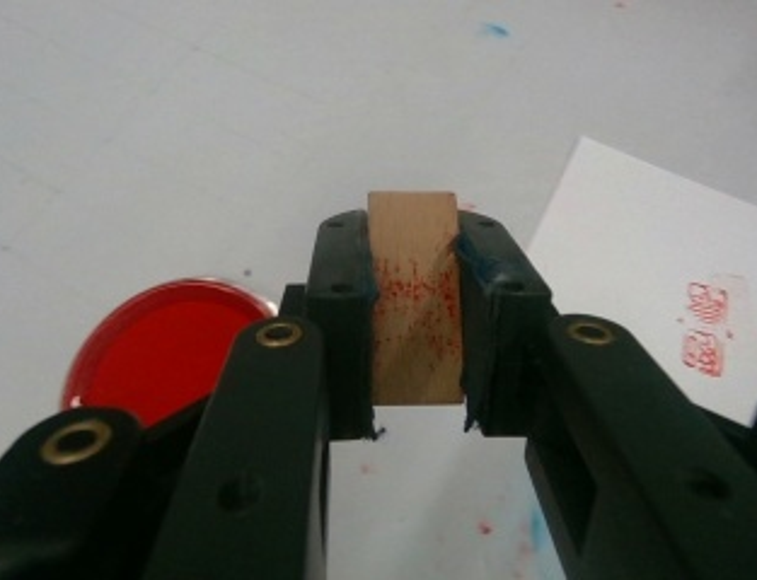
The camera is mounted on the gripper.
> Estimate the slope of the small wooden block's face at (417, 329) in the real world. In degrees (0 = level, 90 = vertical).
19°.
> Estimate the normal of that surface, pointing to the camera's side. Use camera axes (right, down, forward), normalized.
(0.05, -0.07, -1.00)
